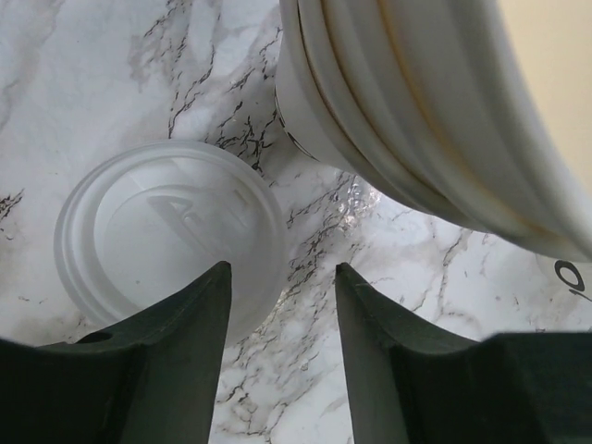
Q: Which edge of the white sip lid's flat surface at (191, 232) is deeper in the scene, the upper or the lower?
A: lower
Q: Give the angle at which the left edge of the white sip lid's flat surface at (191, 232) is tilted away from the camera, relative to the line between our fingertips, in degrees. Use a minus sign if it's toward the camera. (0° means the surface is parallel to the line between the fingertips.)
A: -7
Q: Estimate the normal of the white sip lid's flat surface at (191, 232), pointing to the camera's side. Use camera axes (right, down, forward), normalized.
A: x=0.10, y=0.30, z=-0.95
